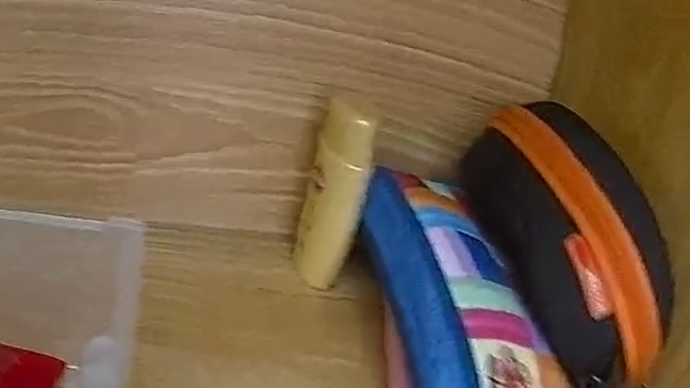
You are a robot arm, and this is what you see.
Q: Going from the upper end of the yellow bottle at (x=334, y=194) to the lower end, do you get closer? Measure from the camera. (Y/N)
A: N
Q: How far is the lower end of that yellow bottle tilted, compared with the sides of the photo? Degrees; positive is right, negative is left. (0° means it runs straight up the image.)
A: -13
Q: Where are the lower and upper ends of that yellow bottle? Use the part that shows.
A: (x=310, y=287) and (x=353, y=101)
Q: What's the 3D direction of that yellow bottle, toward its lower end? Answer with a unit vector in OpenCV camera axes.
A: [-0.25, 0.88, 0.41]
